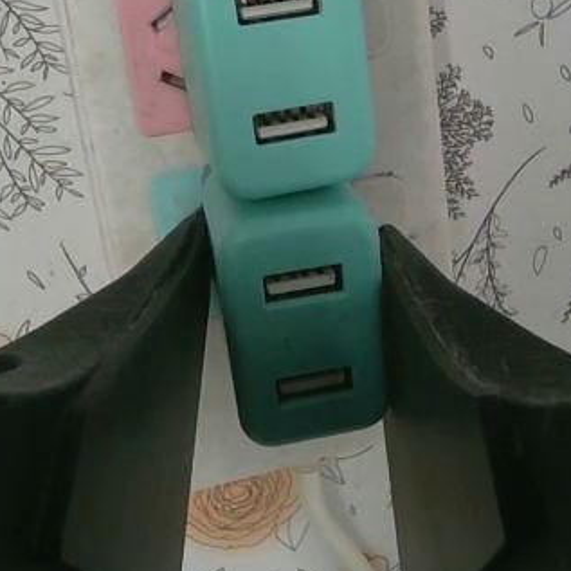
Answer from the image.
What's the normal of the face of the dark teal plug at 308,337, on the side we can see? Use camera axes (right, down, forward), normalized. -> (0.13, 0.37, -0.92)
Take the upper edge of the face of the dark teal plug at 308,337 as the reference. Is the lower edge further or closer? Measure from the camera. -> Further
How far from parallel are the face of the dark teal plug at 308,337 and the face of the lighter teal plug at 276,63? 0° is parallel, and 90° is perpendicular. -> 2 degrees
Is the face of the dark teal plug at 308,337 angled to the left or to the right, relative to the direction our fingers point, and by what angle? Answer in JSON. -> {"direction": "right", "degrees": 11}
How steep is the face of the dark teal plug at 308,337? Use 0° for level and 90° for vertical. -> 3 degrees
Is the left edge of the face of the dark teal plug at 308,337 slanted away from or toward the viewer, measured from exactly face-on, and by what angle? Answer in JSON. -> {"direction": "toward", "degrees": 10}
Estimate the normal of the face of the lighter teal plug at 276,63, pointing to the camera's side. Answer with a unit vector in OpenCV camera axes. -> (0.15, 0.41, -0.90)
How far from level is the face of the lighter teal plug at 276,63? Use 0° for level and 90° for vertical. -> 3 degrees
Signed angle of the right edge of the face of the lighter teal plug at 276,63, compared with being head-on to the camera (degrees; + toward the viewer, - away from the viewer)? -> -8
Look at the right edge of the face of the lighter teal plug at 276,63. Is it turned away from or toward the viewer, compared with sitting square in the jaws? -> Away
